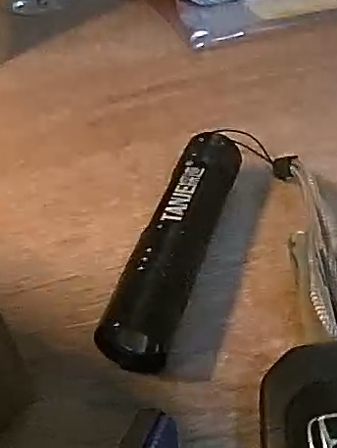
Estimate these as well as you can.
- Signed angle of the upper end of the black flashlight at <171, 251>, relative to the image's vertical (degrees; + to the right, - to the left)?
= 25
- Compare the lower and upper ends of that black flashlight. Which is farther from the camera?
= the upper end
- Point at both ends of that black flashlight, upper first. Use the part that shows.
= <226, 136> and <120, 366>
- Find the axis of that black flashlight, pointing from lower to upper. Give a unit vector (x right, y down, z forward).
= [0.35, -0.70, 0.62]
